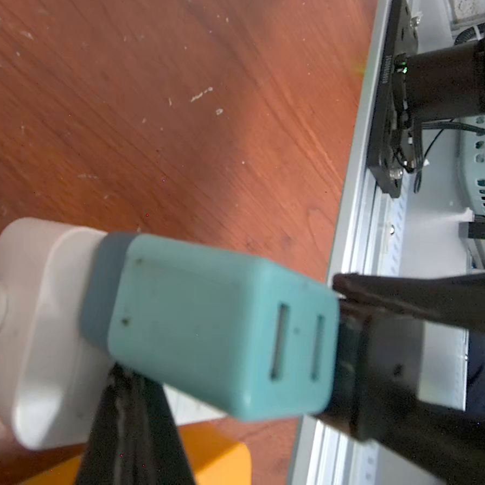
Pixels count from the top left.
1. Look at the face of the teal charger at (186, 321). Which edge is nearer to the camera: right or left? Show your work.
Normal (right, down, forward): [-0.30, -0.22, -0.93]
Result: the right edge
